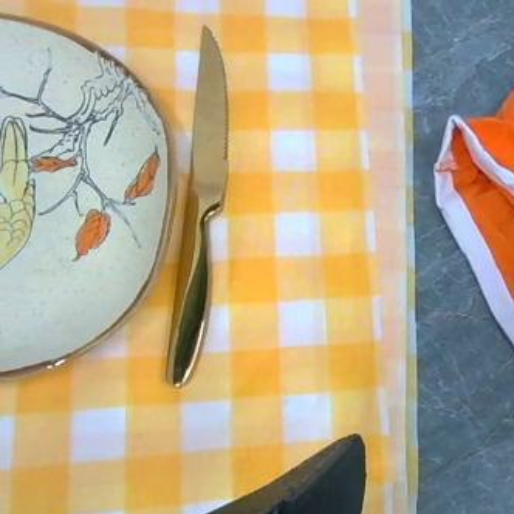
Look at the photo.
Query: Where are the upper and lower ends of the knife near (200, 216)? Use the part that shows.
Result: (220, 31) and (182, 386)
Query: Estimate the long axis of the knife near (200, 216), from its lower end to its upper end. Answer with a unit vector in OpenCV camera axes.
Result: x=0.10, y=-0.92, z=0.37
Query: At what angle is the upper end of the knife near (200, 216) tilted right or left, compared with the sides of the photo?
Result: 6° right
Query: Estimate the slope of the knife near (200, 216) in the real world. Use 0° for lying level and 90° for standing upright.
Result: 1°
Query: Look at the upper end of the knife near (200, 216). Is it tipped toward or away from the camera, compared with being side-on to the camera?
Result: away
